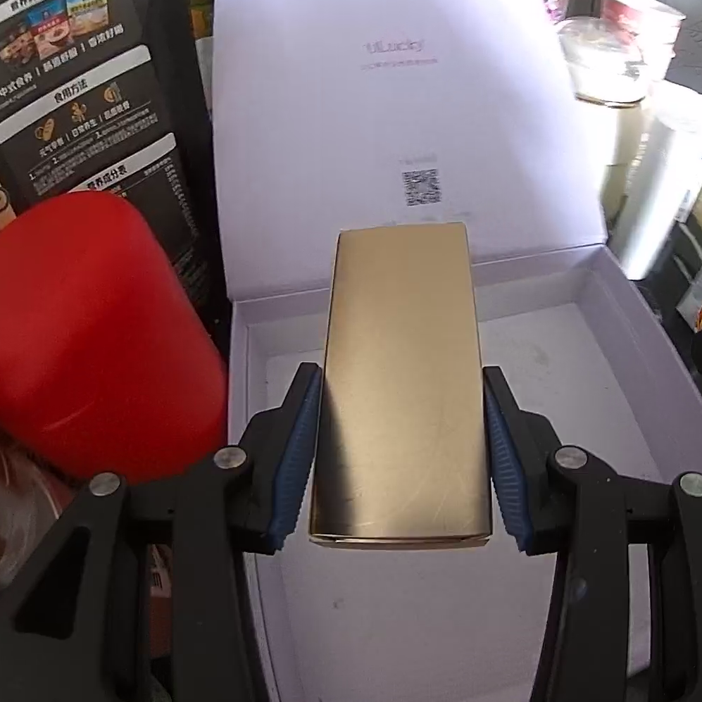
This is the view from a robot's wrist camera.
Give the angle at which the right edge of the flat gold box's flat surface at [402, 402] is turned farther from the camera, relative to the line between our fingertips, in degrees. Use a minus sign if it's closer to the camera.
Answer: -7
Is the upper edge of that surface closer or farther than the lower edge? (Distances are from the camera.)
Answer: Farther.
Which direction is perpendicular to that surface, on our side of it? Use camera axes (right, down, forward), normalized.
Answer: (-0.19, -0.43, -0.88)
